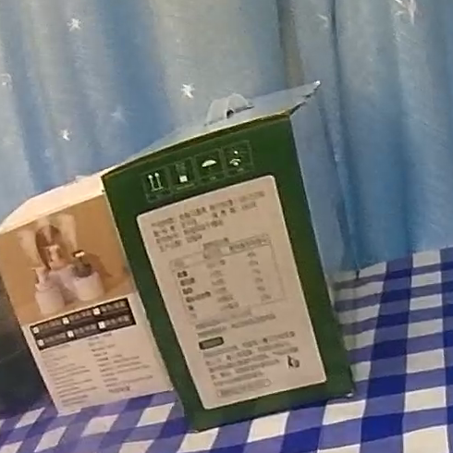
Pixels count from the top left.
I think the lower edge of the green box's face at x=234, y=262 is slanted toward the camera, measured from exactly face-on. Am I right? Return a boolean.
false
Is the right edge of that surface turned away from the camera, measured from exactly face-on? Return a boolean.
false
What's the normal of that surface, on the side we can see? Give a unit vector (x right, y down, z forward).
[-0.18, 0.28, -0.94]
